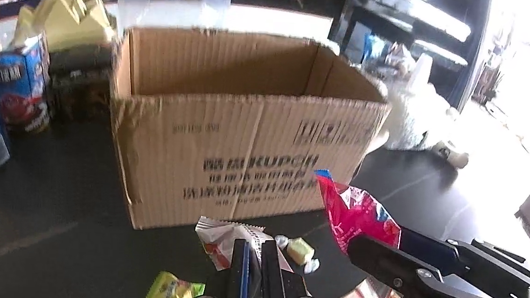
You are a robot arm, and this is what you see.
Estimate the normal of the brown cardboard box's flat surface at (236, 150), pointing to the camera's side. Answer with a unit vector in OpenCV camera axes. [0.28, 0.68, -0.67]
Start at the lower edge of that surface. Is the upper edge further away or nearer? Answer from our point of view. nearer
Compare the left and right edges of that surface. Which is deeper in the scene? the right edge
